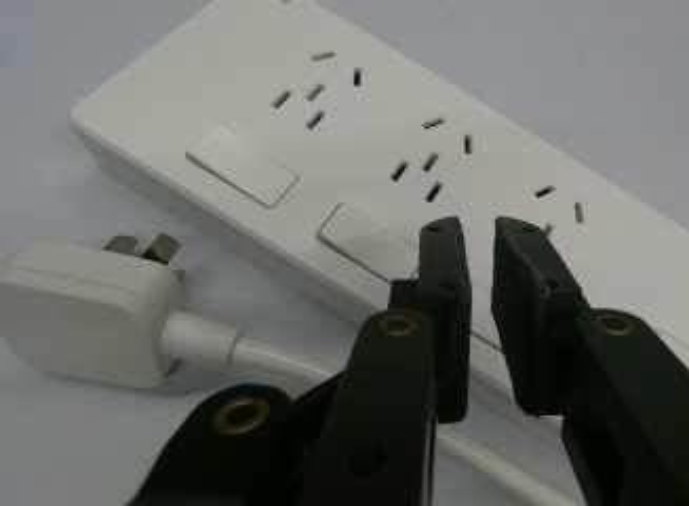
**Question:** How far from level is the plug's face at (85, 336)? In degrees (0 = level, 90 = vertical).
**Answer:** 65 degrees

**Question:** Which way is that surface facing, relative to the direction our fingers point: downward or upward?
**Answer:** Downward

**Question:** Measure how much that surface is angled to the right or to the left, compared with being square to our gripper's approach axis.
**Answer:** To the left by 2 degrees

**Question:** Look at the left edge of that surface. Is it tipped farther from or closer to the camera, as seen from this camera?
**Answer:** Farther from the camera

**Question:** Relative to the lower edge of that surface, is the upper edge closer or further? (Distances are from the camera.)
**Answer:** Closer

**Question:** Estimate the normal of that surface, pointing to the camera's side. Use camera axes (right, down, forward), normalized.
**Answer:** x=-0.20, y=0.66, z=-0.73

